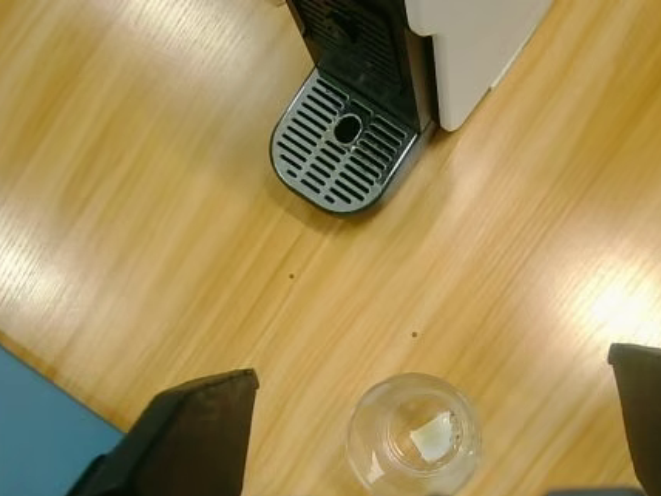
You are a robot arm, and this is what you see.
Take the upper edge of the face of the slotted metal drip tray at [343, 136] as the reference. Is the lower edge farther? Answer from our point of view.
no
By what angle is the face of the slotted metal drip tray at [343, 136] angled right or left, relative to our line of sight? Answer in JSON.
{"direction": "left", "degrees": 14}
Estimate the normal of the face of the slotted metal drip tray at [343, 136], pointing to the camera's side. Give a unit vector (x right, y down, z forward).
[-0.26, -0.30, -0.92]
